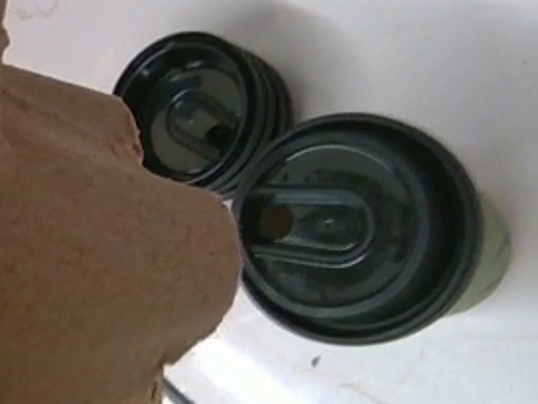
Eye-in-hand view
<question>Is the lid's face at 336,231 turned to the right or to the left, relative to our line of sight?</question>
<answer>left</answer>
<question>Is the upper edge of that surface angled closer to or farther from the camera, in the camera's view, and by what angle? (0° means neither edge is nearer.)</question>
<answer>farther by 5 degrees</answer>
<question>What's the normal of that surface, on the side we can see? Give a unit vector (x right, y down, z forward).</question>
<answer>[-0.44, -0.12, -0.89]</answer>
